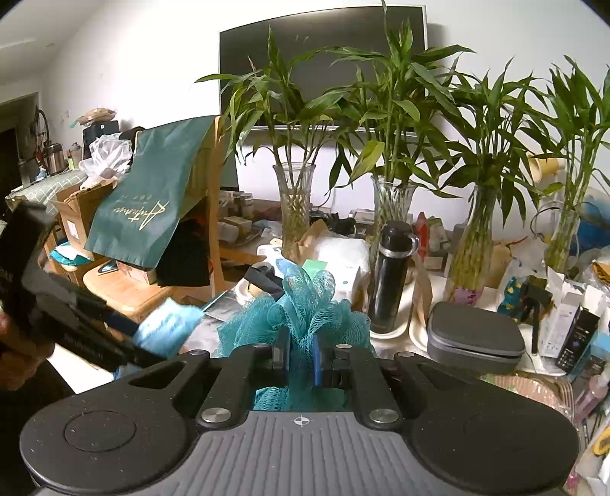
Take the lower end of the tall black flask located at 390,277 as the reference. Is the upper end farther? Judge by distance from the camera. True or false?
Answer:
false
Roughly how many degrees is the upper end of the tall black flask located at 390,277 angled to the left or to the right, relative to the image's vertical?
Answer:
12° right
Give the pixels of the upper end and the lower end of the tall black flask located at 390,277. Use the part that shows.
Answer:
400,221 and 377,333
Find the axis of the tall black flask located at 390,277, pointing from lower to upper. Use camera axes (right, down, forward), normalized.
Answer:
[0.02, -0.89, -0.46]
